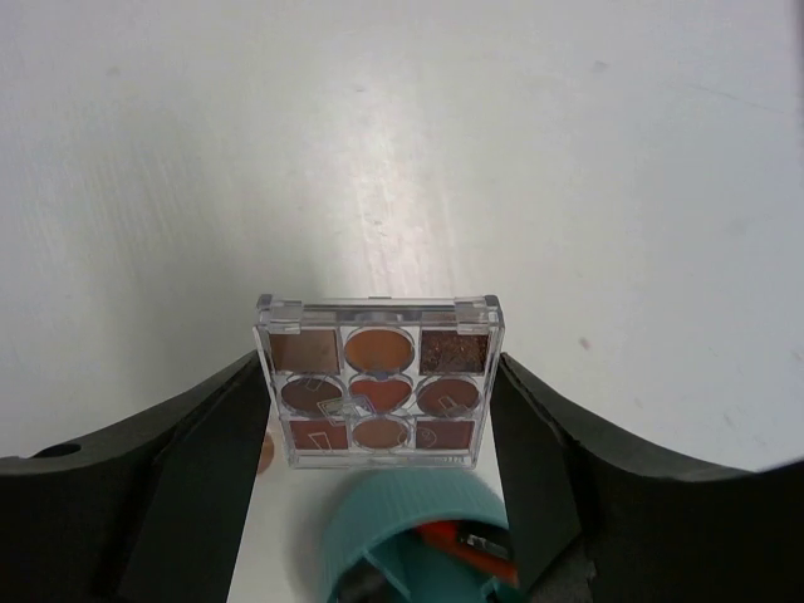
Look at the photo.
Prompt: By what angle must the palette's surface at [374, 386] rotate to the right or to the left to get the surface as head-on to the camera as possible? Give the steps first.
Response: Normal (right, down, forward): x=0.01, y=0.61, z=-0.80
Result: turn it 3 degrees right

